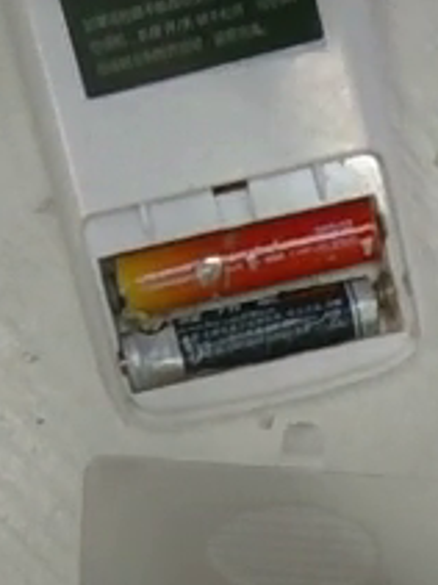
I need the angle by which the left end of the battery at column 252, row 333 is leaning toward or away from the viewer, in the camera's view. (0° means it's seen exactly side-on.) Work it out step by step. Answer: Ends: left column 121, row 365; right column 383, row 300
Axis, right to left (right, down, forward): (-0.97, 0.24, -0.04)
Result: toward by 4 degrees
